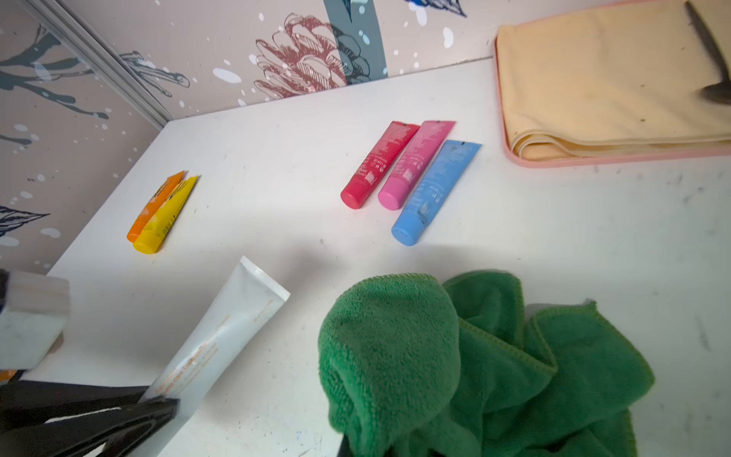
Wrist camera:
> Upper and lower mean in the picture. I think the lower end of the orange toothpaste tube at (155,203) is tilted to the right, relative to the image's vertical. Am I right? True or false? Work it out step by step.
Ends: lower (127,240); upper (181,169)
Result: false
